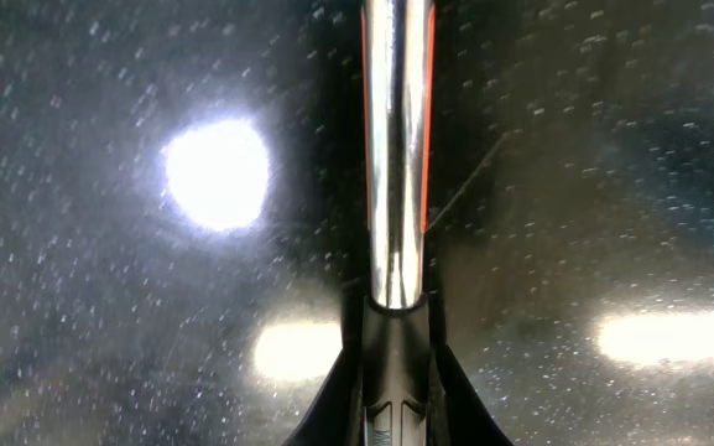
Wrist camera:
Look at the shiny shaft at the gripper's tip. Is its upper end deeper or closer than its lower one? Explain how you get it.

Ends: upper [399, 0]; lower [395, 309]
Axis, lower to upper (right, down, forward): [-0.03, -0.88, -0.47]
Result: Closer.

